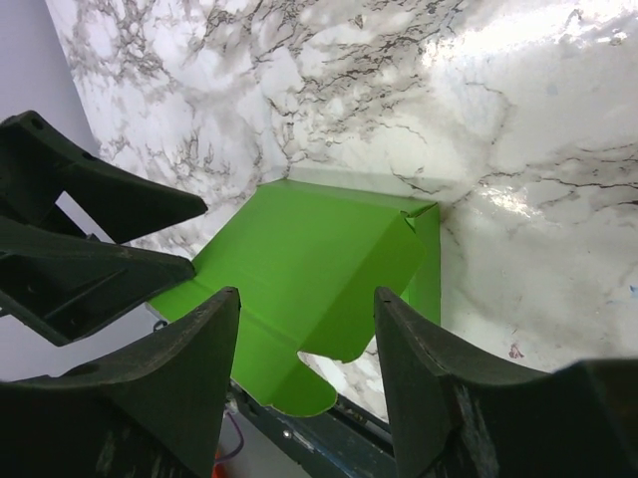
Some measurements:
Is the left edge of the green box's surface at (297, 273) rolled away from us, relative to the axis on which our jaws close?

yes

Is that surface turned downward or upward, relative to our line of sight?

upward

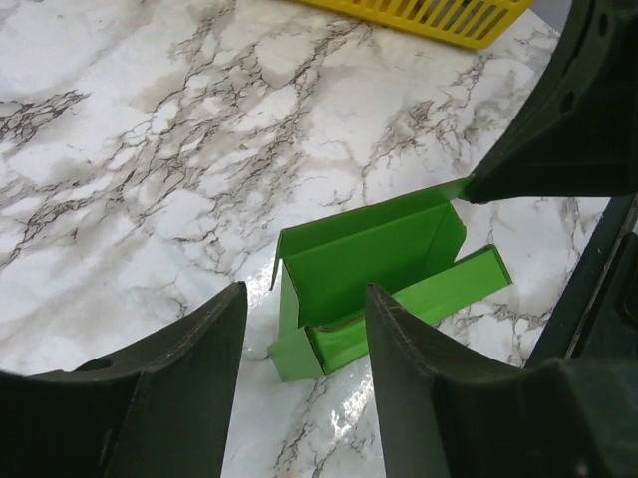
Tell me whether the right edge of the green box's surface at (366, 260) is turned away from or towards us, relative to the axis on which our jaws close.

away from us

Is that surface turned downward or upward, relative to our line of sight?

downward

